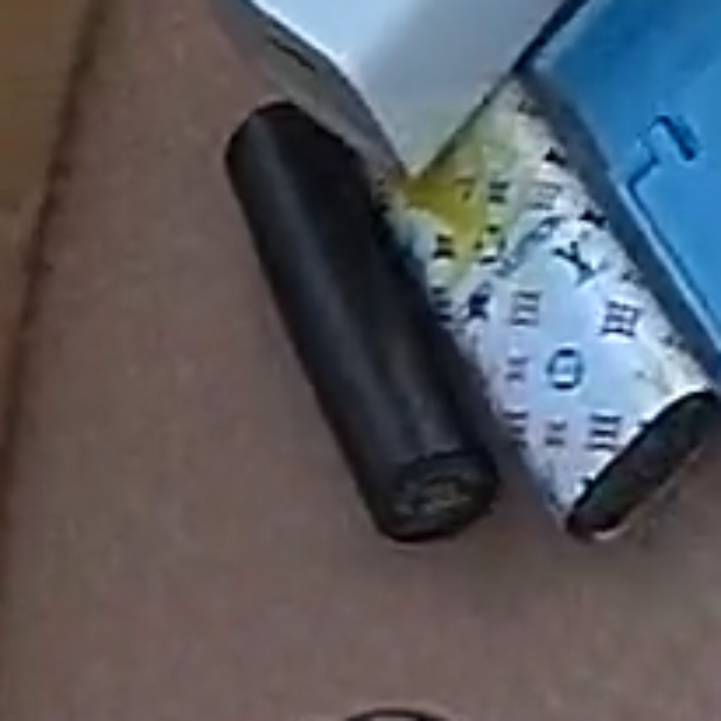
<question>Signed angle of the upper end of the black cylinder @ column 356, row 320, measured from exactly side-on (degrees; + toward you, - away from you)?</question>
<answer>-34</answer>
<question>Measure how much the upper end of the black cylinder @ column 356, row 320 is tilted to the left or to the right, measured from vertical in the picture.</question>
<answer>to the left by 24 degrees</answer>
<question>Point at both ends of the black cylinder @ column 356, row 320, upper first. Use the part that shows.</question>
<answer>column 266, row 102 and column 458, row 533</answer>
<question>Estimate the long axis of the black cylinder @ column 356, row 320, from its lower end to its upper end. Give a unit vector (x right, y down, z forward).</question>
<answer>(-0.35, -0.76, 0.54)</answer>
